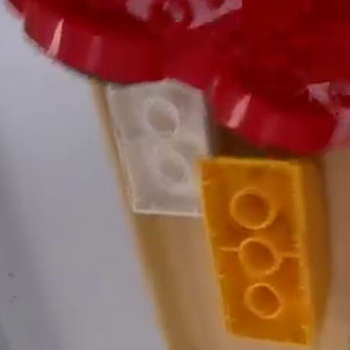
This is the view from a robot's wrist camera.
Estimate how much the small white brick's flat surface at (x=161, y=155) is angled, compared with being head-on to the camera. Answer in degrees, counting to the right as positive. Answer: -36
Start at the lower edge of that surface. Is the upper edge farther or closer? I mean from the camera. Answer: Closer.
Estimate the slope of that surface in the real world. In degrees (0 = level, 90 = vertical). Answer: 2°.
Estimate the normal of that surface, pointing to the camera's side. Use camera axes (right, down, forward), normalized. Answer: [-0.54, 0.32, -0.78]
